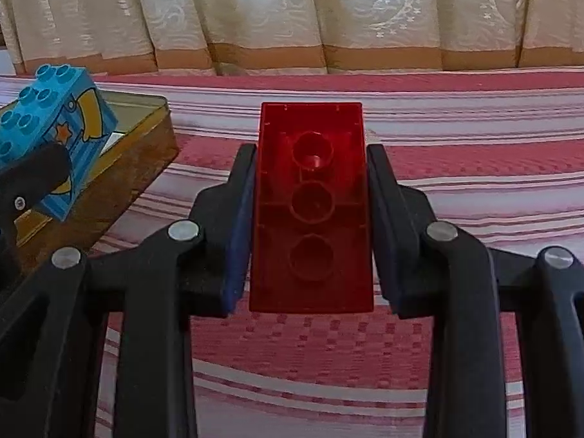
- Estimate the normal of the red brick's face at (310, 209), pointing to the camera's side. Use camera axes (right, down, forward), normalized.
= (-0.13, -0.18, -0.98)
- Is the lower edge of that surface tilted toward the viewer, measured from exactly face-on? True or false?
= True
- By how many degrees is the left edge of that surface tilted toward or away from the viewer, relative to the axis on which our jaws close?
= 5 degrees away from the viewer
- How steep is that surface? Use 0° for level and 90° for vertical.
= 38 degrees
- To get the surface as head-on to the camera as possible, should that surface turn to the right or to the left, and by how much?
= Turn it 5 degrees to the right
